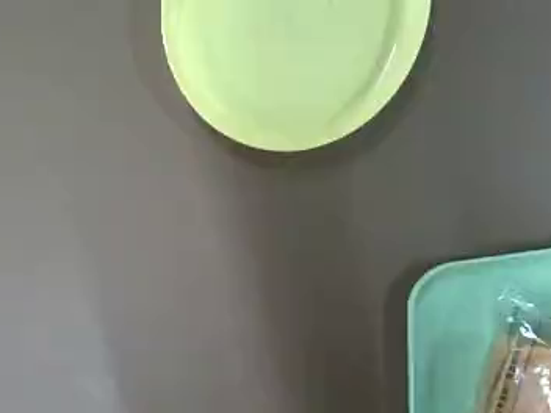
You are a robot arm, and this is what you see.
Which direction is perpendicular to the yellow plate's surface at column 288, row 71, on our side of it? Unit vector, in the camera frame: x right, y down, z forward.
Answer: x=0.18, y=-0.02, z=-0.98
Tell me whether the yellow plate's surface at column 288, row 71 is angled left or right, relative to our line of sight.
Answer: Right
